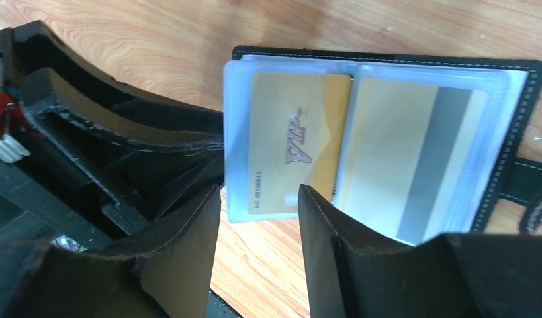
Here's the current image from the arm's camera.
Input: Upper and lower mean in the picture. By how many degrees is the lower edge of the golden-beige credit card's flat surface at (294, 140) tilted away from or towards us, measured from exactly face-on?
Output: Away by 20°.
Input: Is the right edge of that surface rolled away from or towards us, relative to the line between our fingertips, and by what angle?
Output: Away by 9°.
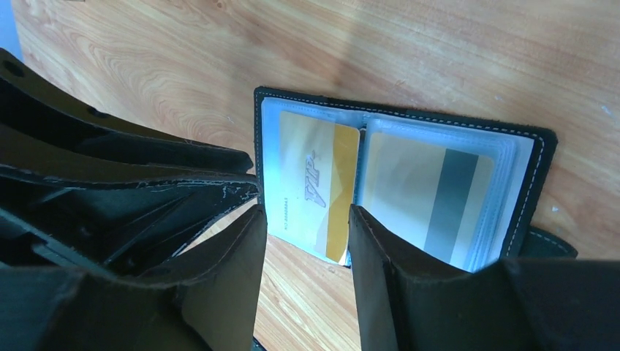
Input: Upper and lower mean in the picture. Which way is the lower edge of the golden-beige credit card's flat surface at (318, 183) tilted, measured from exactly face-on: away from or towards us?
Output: Away.
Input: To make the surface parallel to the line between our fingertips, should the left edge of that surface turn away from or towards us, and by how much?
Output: Turn it towards us by 37°.
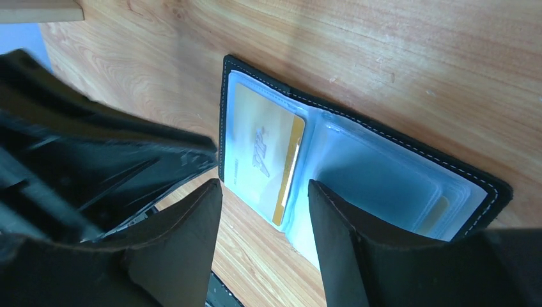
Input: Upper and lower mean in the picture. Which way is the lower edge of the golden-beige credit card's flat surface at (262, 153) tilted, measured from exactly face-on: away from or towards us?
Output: Away.
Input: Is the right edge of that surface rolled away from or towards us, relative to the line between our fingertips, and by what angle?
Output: Towards by 42°.
